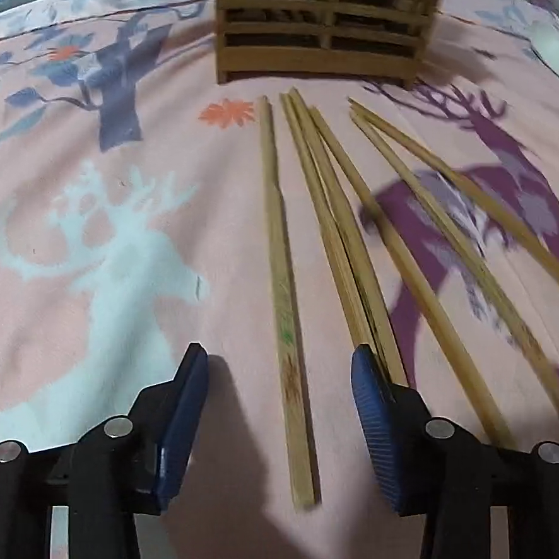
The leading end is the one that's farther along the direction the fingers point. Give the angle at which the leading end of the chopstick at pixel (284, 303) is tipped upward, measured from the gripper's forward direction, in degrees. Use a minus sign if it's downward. 40
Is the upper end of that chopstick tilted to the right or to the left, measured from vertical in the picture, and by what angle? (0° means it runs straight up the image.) 6° to the left
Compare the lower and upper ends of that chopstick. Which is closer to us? the lower end
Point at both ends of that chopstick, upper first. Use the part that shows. (262, 96) and (307, 508)
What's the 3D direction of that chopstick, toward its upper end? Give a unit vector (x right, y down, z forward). [-0.09, -0.85, 0.51]
